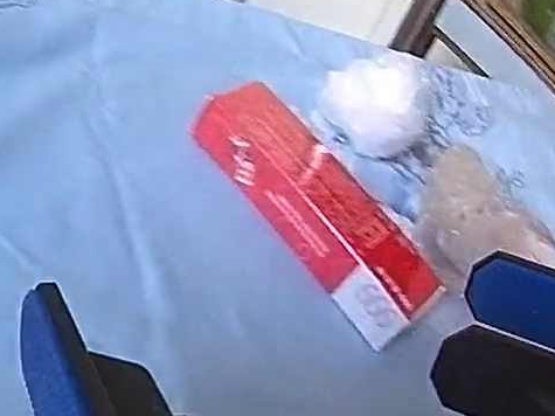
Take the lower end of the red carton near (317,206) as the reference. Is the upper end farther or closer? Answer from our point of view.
farther
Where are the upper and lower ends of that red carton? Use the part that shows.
(214,95) and (412,322)
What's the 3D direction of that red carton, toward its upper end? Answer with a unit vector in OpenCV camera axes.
x=-0.66, y=-0.72, z=0.19
